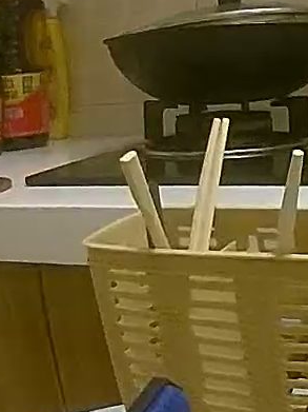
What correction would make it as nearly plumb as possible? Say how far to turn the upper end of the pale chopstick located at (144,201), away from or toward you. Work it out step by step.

Ends: upper (126,152); lower (163,251)
Axis, lower to upper (right, down, forward): [-0.28, -0.72, -0.63]
Up: [-0.12, -0.97, -0.21]
Result: turn it 28° away from me

